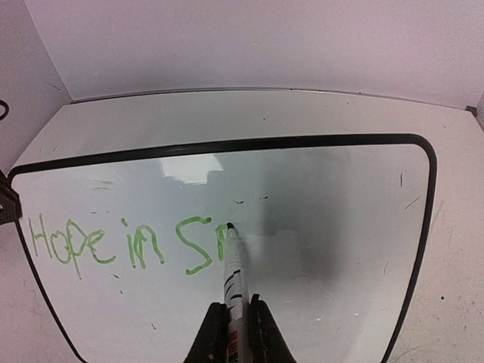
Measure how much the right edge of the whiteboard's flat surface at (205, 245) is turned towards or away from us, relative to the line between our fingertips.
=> 4 degrees towards.
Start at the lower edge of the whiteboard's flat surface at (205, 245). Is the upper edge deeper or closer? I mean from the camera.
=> Closer.
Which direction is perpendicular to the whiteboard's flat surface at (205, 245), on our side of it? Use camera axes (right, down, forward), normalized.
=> [-0.04, 0.25, -0.97]
